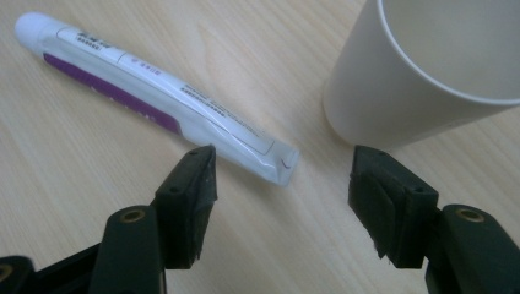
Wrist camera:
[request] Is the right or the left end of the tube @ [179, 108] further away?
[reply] The left end
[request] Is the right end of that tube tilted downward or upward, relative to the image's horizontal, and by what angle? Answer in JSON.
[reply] {"direction": "down", "degrees": 29}
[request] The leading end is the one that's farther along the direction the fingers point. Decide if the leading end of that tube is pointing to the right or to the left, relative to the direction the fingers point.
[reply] Left
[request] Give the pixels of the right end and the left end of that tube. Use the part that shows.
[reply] [294, 171] and [18, 20]
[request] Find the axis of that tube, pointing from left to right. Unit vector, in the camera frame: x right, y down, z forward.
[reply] [0.87, 0.47, -0.15]
